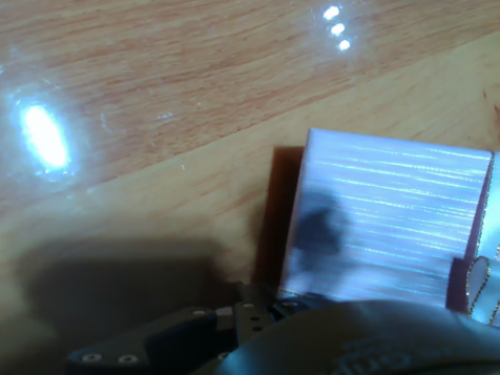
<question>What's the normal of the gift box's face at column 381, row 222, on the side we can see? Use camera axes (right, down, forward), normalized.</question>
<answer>(-0.14, -0.03, -0.99)</answer>
